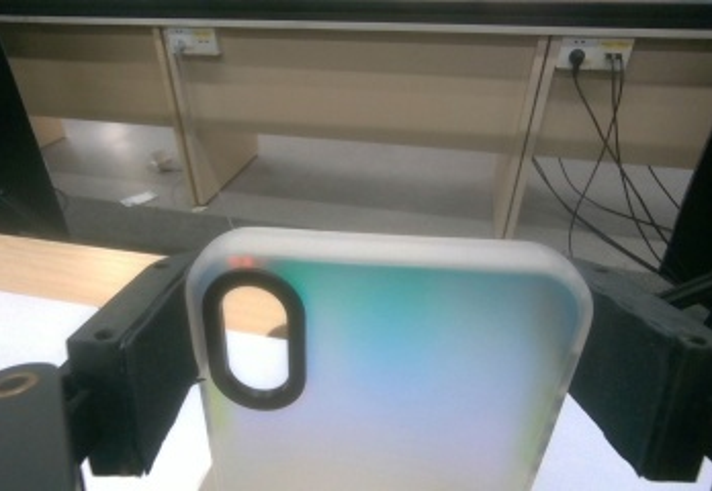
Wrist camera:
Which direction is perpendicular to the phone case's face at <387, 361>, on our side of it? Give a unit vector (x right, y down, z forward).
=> (-0.01, 0.40, -0.91)
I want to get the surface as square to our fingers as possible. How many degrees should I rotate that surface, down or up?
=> turn it 6 deg up
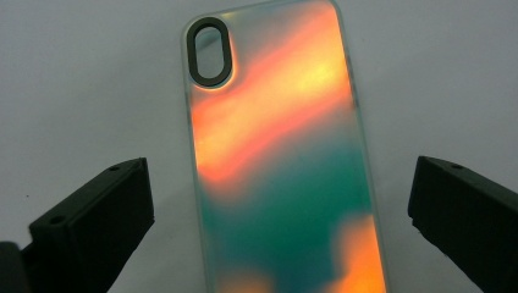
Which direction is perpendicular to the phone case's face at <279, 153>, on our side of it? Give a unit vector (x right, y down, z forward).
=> (-0.06, -0.13, -0.99)
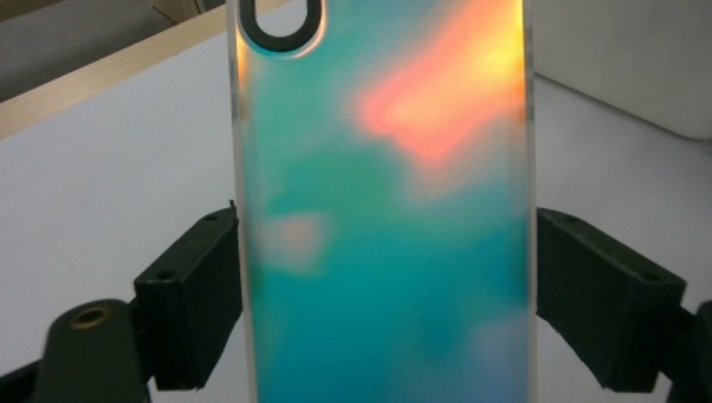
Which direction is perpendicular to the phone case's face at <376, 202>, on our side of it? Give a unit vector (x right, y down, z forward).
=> (0.00, 0.04, -1.00)
